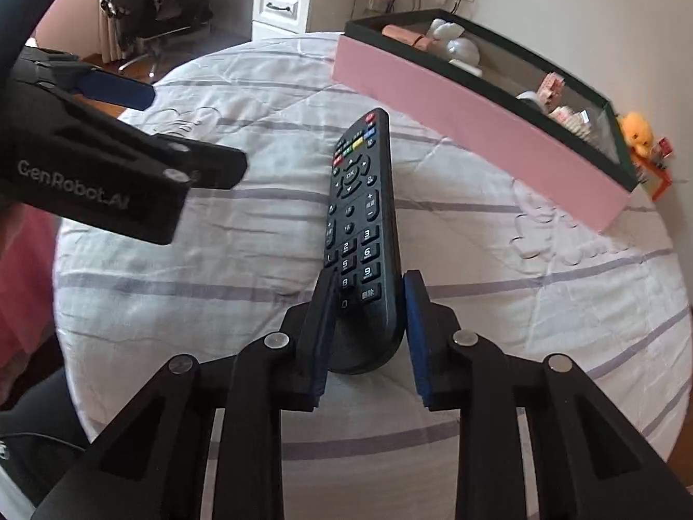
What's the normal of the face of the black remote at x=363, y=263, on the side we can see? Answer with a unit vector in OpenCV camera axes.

x=-0.71, y=-0.38, z=-0.60

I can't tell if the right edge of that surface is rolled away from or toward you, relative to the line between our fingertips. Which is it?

Toward me.

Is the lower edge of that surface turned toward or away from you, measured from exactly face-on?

Toward me.

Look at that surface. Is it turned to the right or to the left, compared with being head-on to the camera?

To the left.

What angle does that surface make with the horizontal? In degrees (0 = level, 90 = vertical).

54 deg.

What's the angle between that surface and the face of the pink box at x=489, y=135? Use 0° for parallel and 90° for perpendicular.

59 deg.

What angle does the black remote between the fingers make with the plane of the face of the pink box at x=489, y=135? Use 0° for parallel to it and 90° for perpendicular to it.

54 deg.

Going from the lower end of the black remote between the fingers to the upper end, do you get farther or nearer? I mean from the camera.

Farther.

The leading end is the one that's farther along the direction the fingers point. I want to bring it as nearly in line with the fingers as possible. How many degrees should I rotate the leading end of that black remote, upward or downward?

Turn it downward by 32 deg.

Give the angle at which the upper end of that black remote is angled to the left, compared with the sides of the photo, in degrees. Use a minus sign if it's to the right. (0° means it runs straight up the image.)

3

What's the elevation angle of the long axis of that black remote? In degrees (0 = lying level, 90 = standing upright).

0 deg.

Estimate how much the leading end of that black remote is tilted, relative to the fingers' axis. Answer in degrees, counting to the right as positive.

-3

